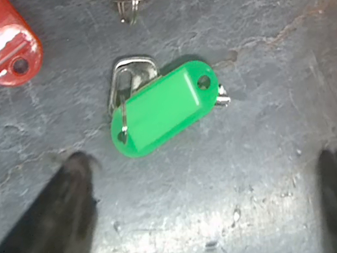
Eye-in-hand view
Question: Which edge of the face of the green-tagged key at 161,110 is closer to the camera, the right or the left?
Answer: Left.

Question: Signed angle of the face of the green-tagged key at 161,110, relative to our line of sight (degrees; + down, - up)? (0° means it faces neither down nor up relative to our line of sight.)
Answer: 10

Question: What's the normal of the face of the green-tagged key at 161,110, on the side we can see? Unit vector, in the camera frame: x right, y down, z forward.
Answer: (0.20, 0.20, -0.96)

